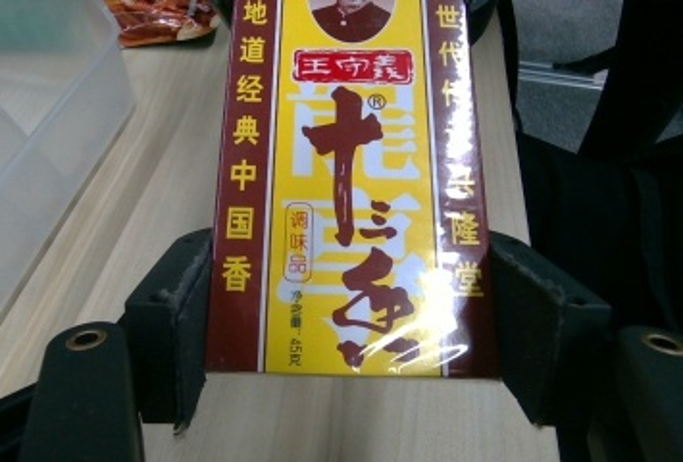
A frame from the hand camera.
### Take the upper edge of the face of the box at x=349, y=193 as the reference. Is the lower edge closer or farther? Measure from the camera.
Closer

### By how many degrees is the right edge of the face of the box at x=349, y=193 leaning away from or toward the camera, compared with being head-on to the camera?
Away by 4 deg

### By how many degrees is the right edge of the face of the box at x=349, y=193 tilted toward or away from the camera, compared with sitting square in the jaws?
Toward by 1 deg

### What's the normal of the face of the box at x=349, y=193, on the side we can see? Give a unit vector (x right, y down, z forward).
(0.05, -0.26, -0.96)

